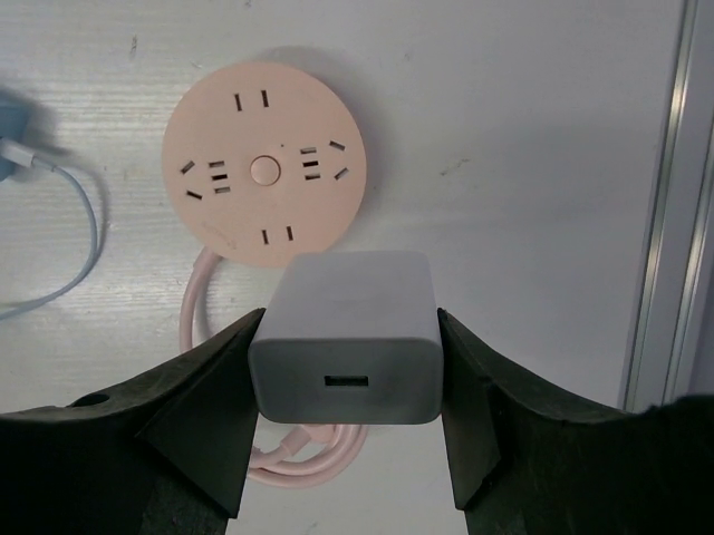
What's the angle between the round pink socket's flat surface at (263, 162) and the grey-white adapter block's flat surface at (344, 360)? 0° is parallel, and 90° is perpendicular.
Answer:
9 deg
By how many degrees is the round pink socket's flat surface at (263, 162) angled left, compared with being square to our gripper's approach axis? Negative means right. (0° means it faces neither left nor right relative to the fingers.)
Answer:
-4
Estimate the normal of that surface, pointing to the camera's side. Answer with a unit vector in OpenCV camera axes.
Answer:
[0.02, 0.29, -0.96]
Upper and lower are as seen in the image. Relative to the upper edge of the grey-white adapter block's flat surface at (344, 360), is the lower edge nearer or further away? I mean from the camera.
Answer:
further away
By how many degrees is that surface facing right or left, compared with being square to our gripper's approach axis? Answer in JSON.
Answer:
{"direction": "left", "degrees": 2}
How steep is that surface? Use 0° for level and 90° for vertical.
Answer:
10 deg
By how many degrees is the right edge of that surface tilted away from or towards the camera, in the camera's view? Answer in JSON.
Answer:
{"direction": "towards", "degrees": 7}
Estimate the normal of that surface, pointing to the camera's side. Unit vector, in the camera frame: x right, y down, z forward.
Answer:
[-0.07, 0.41, -0.91]
